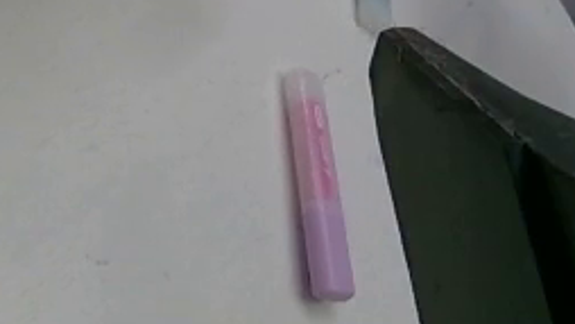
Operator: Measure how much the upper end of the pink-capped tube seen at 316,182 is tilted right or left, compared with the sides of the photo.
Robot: 8 degrees left.
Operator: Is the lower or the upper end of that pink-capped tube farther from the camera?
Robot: Upper.
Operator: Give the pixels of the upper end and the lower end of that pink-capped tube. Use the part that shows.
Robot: 299,70 and 334,301
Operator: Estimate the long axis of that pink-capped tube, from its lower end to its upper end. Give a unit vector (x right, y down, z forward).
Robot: [-0.11, -0.94, 0.34]
